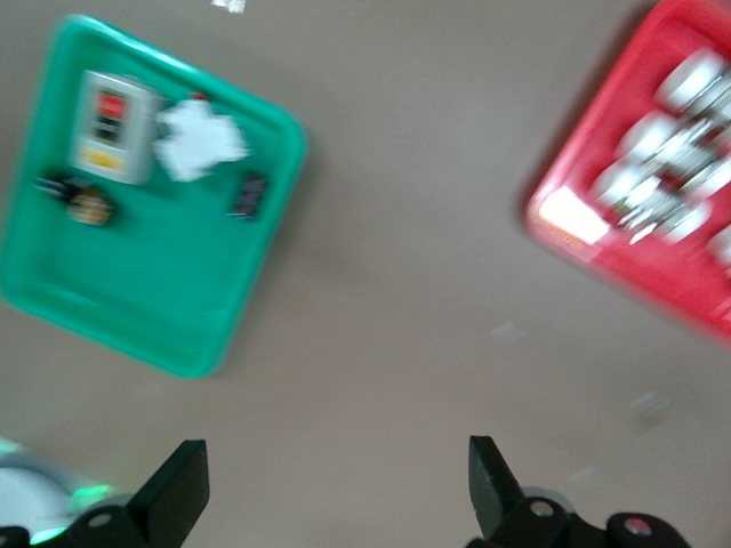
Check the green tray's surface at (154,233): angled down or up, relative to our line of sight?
down
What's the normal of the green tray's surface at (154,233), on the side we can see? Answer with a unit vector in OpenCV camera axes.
(-0.04, 0.28, -0.96)
